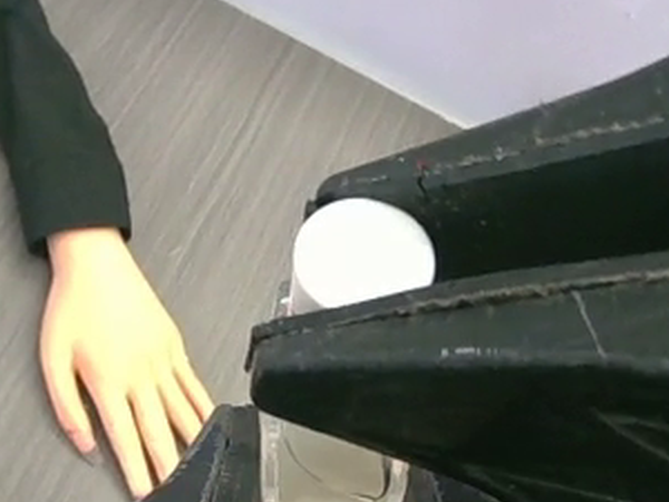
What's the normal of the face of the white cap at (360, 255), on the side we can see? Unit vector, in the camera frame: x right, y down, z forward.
x=0.10, y=-0.36, z=-0.93

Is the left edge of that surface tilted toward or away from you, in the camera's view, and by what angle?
toward by 8°

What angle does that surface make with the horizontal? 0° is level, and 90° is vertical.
15°

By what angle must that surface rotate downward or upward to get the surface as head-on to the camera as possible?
turn it down by 21°

